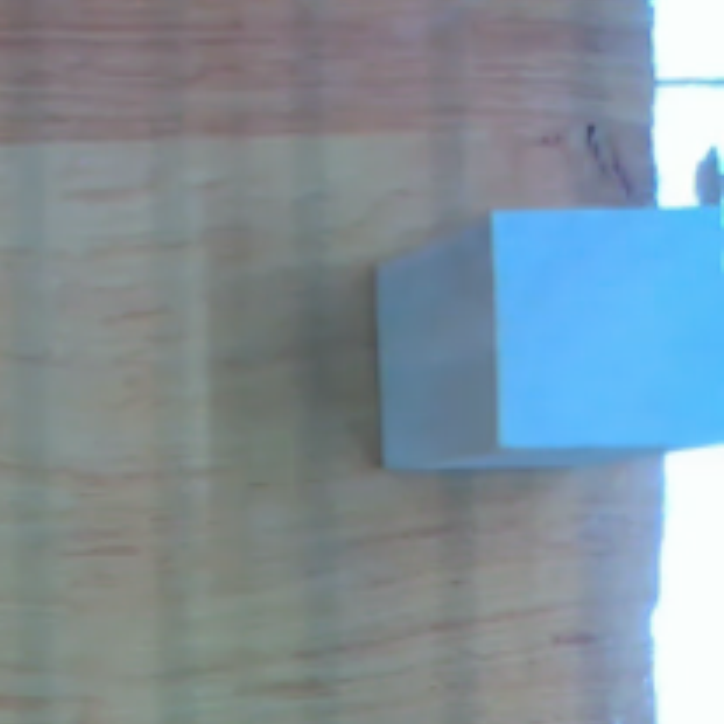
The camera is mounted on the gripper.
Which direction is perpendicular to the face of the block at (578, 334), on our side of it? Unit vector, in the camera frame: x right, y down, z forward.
(0.42, -0.16, -0.89)
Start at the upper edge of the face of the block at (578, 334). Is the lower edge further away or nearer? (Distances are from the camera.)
Nearer
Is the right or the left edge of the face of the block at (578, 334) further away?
The right edge
